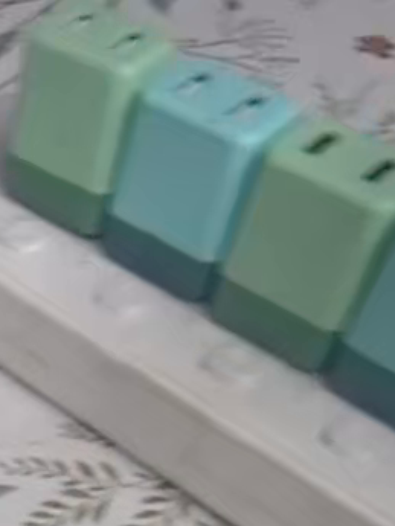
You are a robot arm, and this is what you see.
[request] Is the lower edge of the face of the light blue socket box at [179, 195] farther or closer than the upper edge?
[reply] Farther
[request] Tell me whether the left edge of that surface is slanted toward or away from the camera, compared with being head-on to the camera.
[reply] Away
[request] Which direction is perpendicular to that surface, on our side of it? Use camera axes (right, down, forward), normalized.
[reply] [-0.53, 0.34, -0.78]
